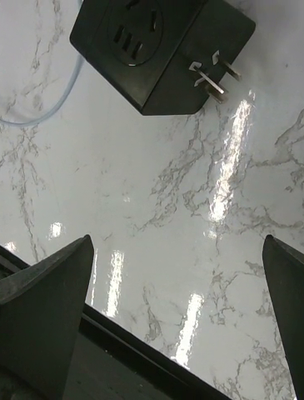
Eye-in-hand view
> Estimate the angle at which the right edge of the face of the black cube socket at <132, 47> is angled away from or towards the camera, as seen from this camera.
38° towards the camera
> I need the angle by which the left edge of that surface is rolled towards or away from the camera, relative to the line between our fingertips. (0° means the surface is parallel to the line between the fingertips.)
30° away from the camera
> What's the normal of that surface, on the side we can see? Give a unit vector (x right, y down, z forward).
[-0.57, 0.22, -0.79]
